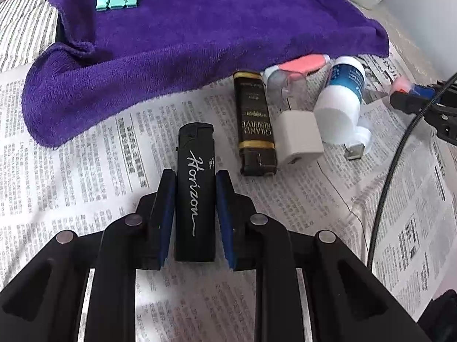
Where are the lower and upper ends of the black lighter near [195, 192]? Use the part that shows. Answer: [194, 261] and [196, 122]
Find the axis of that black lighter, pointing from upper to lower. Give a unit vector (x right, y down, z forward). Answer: (0.05, 0.95, -0.29)
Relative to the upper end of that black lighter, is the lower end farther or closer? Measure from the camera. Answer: Closer
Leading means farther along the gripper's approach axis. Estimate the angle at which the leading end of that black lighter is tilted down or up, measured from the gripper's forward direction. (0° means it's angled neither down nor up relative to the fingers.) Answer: Up by 44°
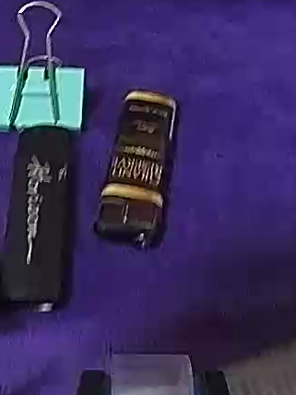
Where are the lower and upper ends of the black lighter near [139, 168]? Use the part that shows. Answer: [124, 244] and [153, 92]
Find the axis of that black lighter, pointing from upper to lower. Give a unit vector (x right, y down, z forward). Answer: (-0.13, 0.76, -0.64)
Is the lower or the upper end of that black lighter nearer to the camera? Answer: The lower end
